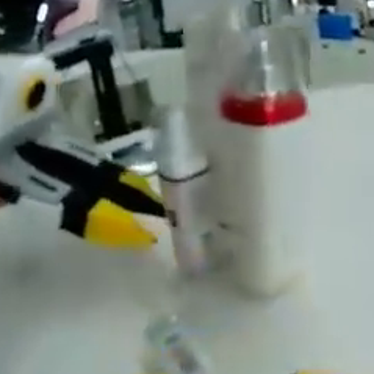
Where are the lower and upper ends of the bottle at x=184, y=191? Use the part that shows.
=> x=198, y=275 and x=173, y=107
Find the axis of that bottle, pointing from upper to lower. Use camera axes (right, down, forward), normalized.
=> [0.13, 0.89, 0.44]
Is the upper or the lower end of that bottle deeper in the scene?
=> lower
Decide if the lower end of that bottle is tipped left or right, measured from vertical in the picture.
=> right
